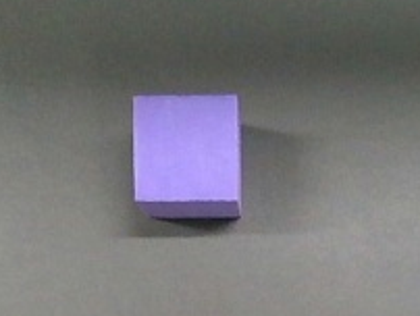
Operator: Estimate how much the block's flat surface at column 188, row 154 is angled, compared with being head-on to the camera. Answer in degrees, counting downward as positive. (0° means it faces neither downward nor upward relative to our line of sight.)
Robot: -17
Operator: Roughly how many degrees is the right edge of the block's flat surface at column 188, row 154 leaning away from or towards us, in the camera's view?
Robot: 7° towards us
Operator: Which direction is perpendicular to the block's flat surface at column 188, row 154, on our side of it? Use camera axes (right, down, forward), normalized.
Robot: x=-0.09, y=-0.29, z=-0.95
